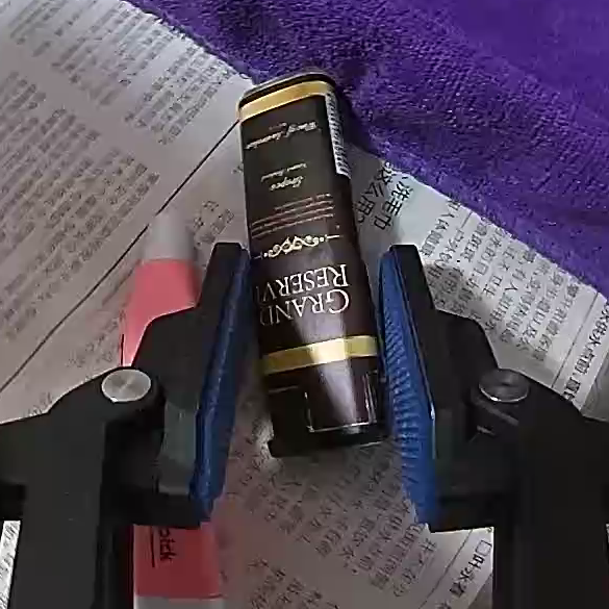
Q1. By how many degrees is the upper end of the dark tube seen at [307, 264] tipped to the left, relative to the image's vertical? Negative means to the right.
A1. 7

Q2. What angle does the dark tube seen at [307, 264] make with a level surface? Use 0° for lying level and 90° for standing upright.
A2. 2°

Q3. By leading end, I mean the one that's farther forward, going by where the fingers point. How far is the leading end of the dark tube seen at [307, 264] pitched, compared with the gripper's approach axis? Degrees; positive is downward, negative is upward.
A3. -41

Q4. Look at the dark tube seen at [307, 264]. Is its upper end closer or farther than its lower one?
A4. Farther

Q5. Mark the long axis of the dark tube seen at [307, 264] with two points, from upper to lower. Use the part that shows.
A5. [284, 77] and [332, 450]

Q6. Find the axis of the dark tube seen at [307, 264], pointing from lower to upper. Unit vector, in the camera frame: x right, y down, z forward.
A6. x=-0.12, y=-0.96, z=0.27

